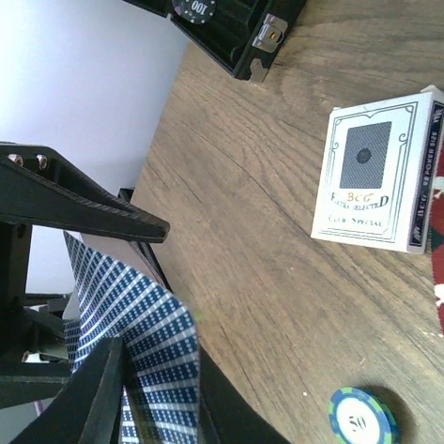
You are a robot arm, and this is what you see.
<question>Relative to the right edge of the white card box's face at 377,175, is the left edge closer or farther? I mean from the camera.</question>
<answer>farther</answer>
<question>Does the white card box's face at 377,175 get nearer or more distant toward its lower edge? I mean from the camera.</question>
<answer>nearer</answer>
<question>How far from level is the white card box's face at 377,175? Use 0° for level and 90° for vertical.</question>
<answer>1°</answer>
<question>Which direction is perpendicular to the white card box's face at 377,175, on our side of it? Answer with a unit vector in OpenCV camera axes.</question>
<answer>x=-0.80, y=-0.10, z=-0.60</answer>
